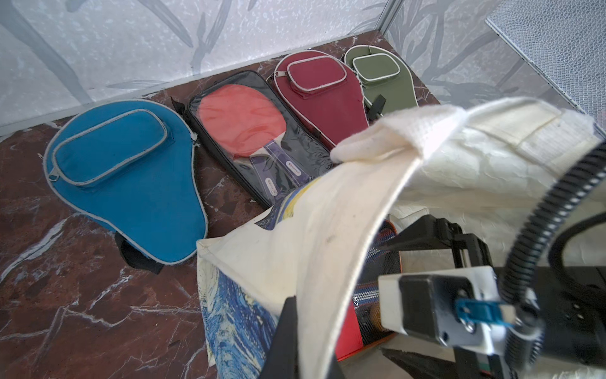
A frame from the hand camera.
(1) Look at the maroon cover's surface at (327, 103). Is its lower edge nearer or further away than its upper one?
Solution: nearer
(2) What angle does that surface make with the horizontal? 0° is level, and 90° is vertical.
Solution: 7°
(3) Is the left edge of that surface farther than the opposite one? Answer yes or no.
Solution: no
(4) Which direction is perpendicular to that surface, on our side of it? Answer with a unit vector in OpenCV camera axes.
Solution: [0.15, -0.31, -0.94]
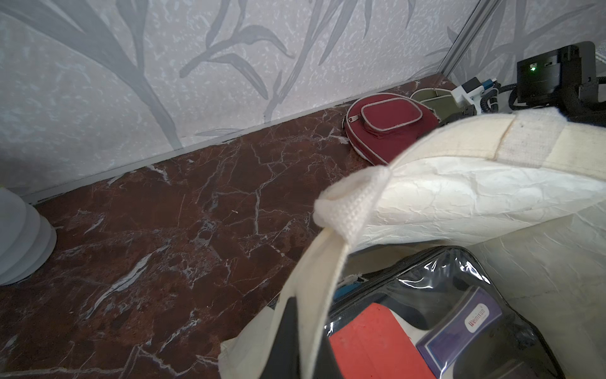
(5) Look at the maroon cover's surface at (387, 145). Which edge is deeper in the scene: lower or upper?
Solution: upper
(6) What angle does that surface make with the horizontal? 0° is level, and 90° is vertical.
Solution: 5°
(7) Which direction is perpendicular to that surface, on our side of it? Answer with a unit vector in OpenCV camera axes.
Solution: [0.04, -0.45, -0.89]
